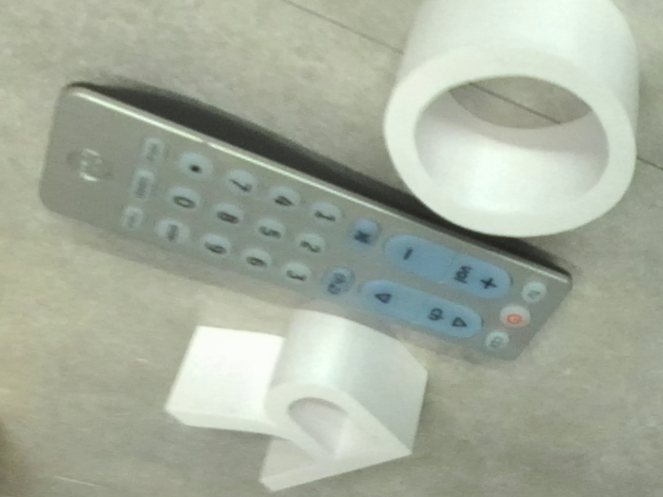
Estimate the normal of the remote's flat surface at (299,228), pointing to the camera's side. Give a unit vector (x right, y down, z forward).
x=-0.14, y=0.68, z=-0.72

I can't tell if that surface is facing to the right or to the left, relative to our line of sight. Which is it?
to the left

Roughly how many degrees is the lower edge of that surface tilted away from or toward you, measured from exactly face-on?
42 deg away from me

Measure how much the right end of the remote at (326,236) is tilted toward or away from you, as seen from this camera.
8 deg away from me

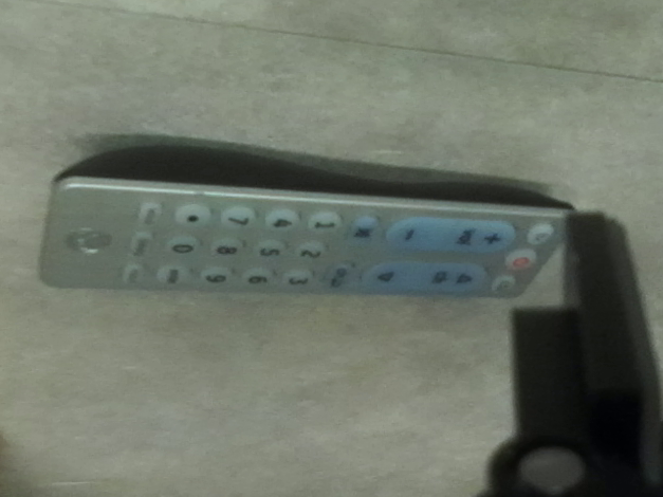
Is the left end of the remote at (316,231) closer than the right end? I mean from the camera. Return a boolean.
true

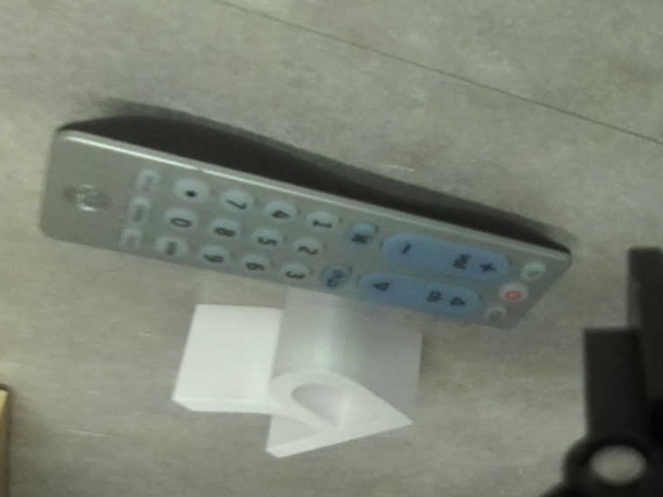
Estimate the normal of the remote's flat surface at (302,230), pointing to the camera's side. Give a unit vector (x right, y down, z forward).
x=-0.05, y=0.80, z=-0.60

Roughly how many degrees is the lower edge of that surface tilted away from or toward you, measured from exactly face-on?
52 deg away from me

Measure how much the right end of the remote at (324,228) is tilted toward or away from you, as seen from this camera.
12 deg away from me

